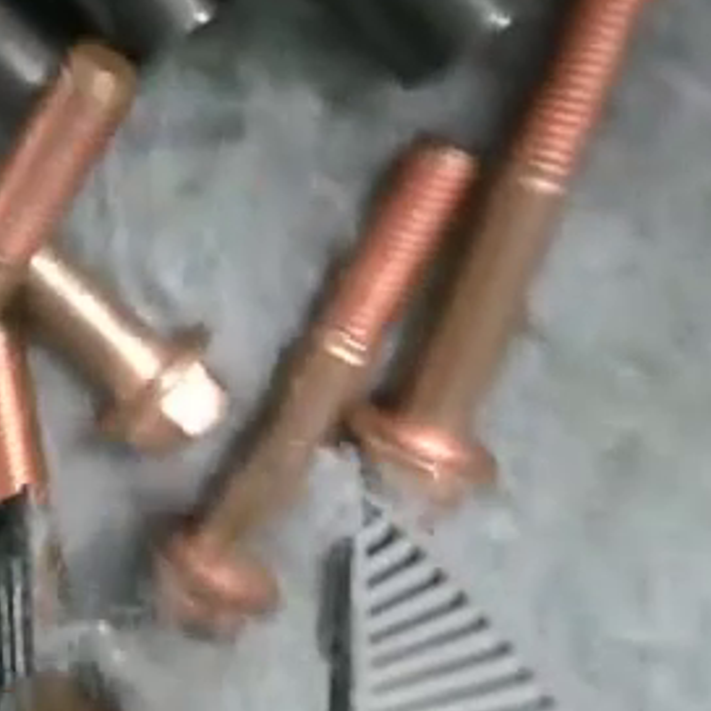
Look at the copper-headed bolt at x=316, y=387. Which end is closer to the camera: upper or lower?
the upper end
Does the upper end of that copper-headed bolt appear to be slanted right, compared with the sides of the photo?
yes
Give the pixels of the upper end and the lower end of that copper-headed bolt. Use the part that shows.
x=455, y=147 and x=179, y=623
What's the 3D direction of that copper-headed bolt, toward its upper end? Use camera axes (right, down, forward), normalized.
[0.47, -0.81, -0.37]
